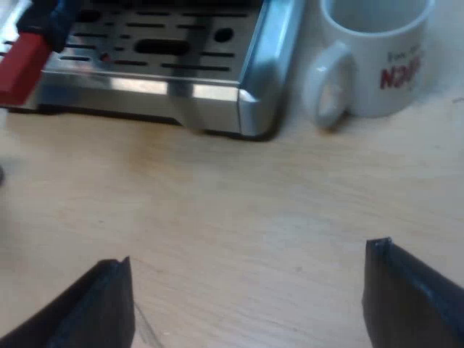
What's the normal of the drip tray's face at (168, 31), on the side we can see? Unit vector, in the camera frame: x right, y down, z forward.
(-0.22, -0.48, -0.85)
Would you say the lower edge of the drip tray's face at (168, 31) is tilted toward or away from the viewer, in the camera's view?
Toward.
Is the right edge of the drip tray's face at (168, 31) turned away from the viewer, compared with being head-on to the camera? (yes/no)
No.
